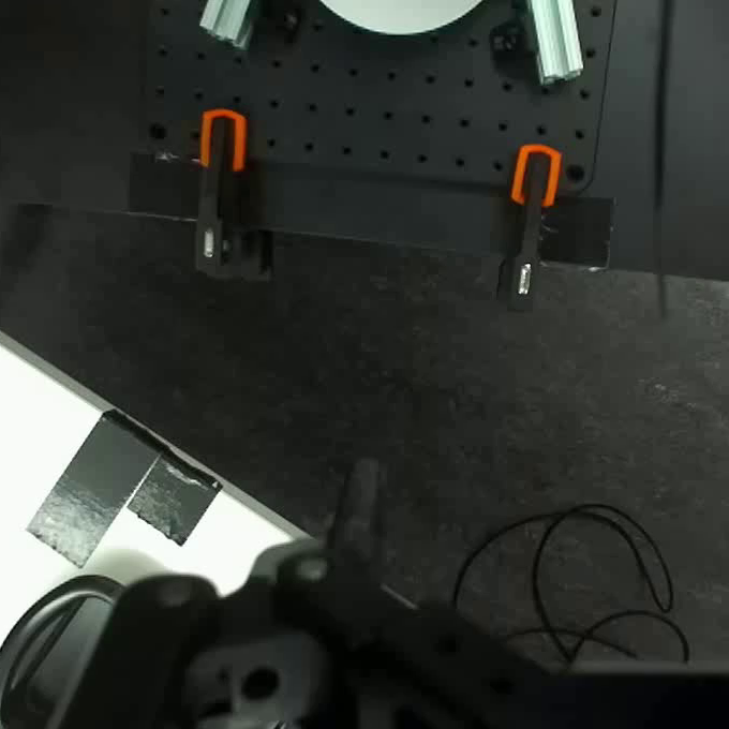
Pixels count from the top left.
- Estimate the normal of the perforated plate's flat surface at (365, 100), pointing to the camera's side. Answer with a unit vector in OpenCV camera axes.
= [-0.14, 0.14, -0.98]
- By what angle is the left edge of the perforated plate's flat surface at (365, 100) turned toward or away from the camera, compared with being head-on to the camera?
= 8° away from the camera
